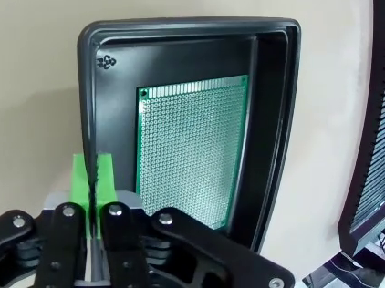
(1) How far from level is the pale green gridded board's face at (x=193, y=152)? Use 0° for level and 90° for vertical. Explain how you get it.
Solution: Normal (right, down, forward): (0.53, 0.38, -0.75)
Up: (0.51, 0.38, -0.77)
Result: 2°
